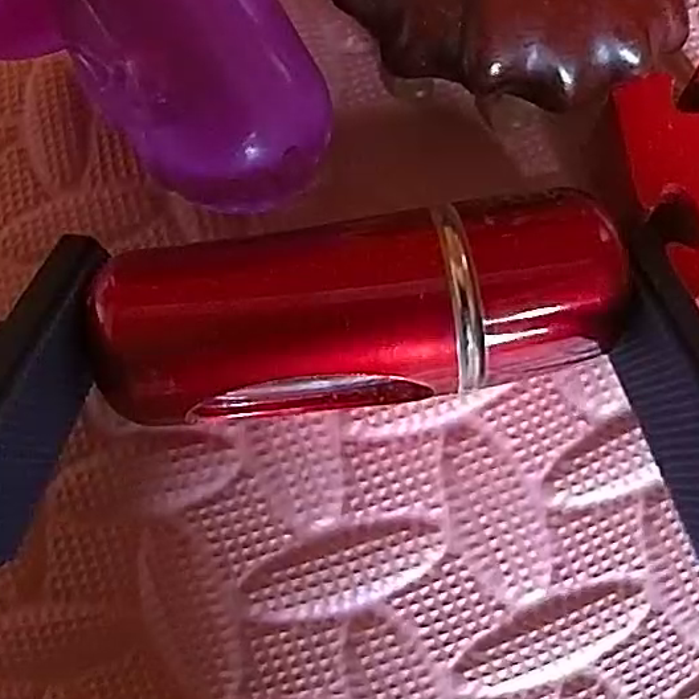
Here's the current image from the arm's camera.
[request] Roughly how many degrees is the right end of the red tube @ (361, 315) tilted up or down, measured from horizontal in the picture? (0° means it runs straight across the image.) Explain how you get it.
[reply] Ends: right (627, 264); left (91, 345)
Result: up by 9 degrees
